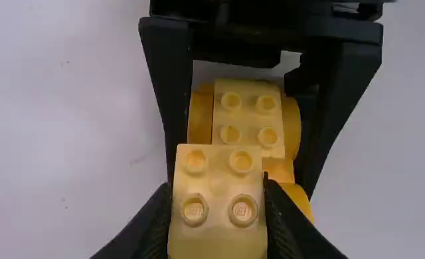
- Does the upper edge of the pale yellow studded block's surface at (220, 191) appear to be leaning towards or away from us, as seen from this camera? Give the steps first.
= Normal (right, down, forward): [-0.01, -0.42, -0.91]
Result: away
